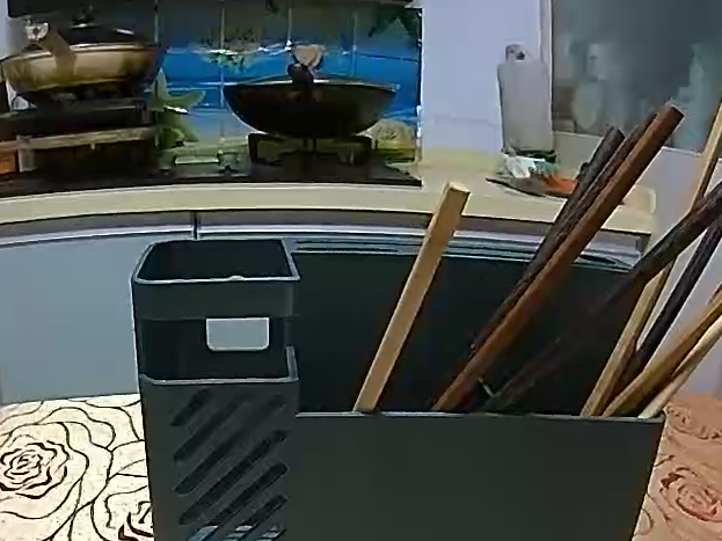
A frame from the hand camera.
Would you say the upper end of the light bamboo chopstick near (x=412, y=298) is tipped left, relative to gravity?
no

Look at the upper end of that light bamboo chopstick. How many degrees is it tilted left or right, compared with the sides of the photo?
23° right

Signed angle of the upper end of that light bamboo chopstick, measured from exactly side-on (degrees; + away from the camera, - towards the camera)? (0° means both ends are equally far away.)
-34

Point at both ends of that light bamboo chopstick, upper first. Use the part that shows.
(x=460, y=183) and (x=361, y=413)

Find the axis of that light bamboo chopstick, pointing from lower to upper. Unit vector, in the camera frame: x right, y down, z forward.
x=0.29, y=-0.79, z=-0.54

